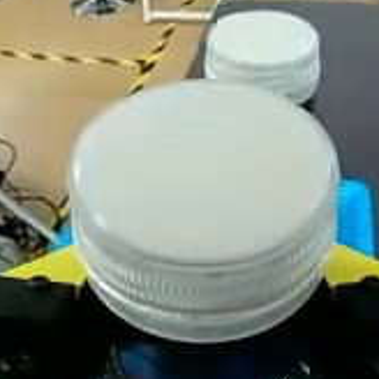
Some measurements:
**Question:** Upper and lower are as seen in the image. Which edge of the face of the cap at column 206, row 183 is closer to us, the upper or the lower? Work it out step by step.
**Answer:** Normal (right, down, forward): (-0.03, -0.56, -0.83)
Result: lower

